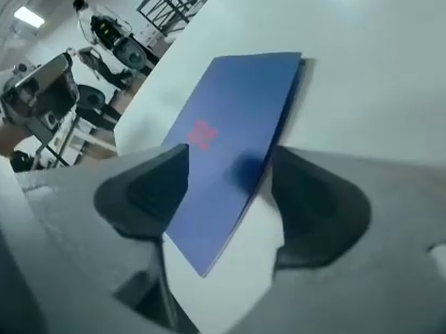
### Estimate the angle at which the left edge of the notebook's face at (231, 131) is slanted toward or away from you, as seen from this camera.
Away by 37°.

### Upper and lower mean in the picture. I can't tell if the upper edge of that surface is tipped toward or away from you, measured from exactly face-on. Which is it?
Away.

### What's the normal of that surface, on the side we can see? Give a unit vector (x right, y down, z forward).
[-0.61, -0.15, -0.78]

